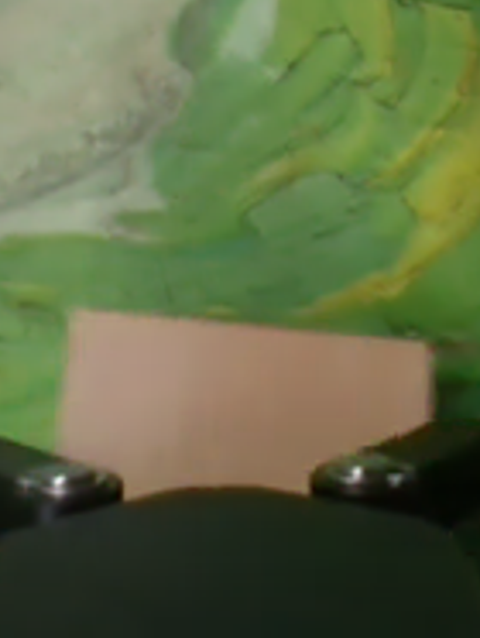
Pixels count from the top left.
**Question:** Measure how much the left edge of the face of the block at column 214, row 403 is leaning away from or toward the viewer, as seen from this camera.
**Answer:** 1 deg toward the viewer.

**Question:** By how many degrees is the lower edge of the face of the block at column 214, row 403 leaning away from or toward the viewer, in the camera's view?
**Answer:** 2 deg toward the viewer.

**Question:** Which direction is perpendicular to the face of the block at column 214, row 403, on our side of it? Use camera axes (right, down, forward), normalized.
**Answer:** (0.03, -0.09, -1.00)

